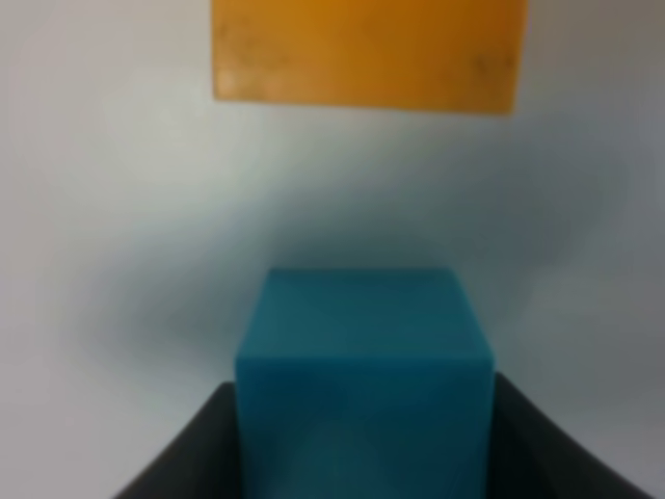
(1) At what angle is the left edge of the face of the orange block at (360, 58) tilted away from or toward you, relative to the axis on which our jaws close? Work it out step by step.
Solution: Normal (right, down, forward): x=-0.03, y=0.27, z=-0.96
Line between the fingertips: x=1.00, y=-0.01, z=0.00
Result: 2 deg away from me
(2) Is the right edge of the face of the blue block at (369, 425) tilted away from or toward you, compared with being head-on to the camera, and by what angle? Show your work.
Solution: Normal (right, down, forward): x=0.00, y=0.25, z=-0.97
Result: 3 deg away from me
